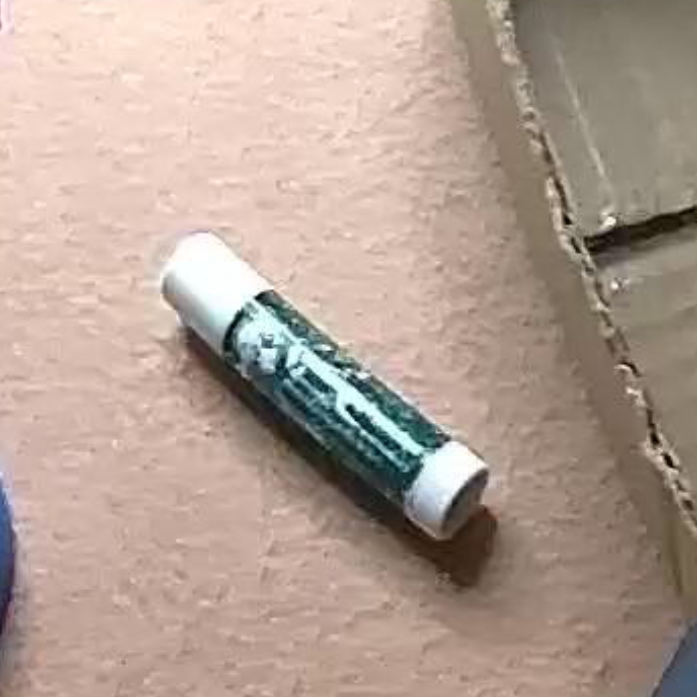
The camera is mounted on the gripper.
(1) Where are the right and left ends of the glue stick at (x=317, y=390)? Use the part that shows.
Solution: (x=472, y=515) and (x=171, y=255)
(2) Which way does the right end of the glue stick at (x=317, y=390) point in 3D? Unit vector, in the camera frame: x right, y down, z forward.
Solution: [0.73, 0.56, -0.40]
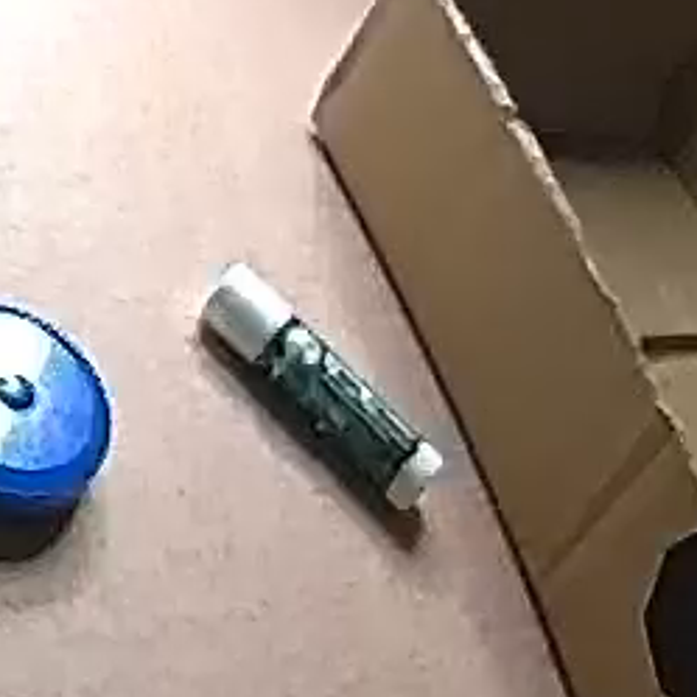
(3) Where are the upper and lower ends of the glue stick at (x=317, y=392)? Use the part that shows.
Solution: (x=210, y=285) and (x=421, y=501)
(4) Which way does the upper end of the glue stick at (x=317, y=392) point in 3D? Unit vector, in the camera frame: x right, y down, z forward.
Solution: [-0.74, -0.68, 0.02]
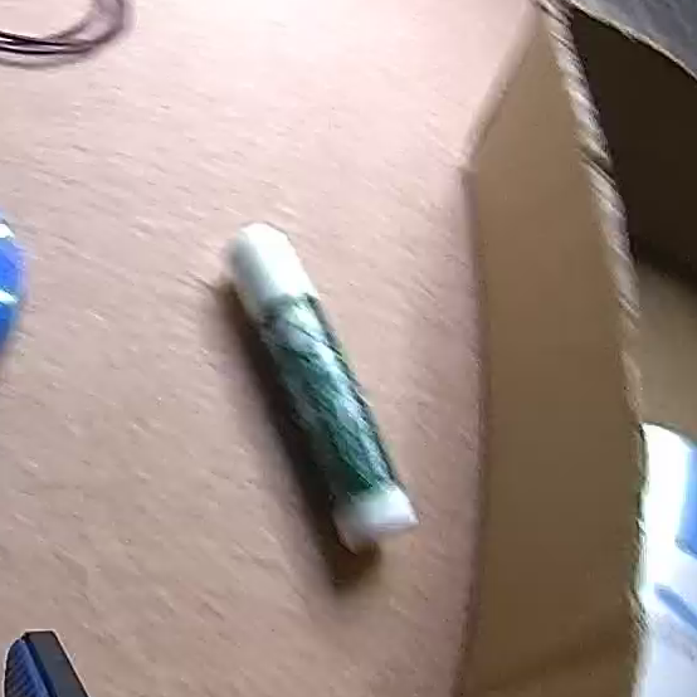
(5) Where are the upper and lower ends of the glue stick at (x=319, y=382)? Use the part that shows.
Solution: (x=244, y=227) and (x=380, y=543)
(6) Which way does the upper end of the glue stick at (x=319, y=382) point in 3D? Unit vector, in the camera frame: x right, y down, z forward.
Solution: [-0.42, -0.85, 0.31]
